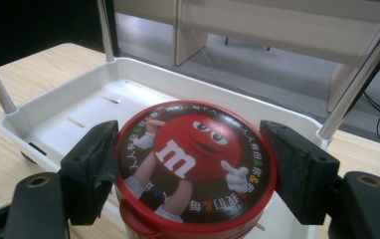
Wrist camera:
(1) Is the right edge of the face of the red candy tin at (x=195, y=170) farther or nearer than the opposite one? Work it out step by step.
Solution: Normal (right, down, forward): x=0.12, y=-0.69, z=-0.72
Result: Farther
